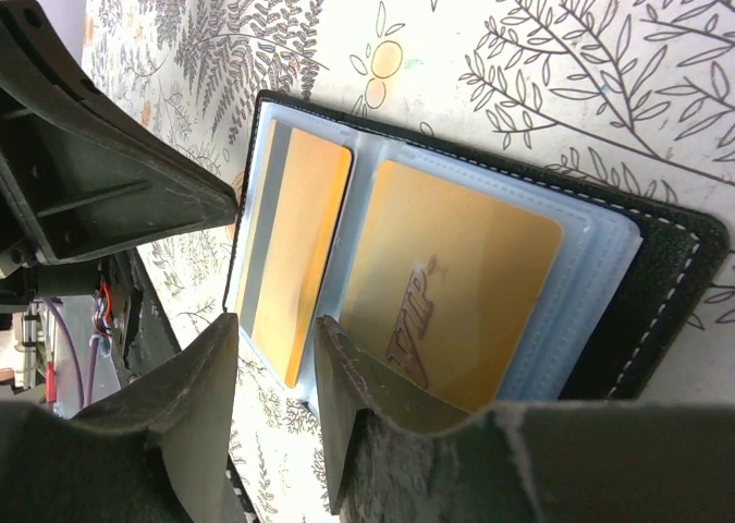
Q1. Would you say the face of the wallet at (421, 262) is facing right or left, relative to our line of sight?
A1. left

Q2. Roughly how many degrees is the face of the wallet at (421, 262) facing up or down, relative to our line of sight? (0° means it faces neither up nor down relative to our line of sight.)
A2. down by 2 deg

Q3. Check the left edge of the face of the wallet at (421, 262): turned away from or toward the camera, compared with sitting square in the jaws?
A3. away

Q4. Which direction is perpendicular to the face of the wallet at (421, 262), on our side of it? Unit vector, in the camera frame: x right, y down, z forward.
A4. [-0.72, 0.03, -0.69]

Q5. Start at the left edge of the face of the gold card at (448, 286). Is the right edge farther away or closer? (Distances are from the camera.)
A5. closer

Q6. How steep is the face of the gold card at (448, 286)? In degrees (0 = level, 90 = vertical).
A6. 2 deg

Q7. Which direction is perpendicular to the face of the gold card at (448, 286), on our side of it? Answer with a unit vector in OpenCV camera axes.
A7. [-0.74, 0.05, -0.67]

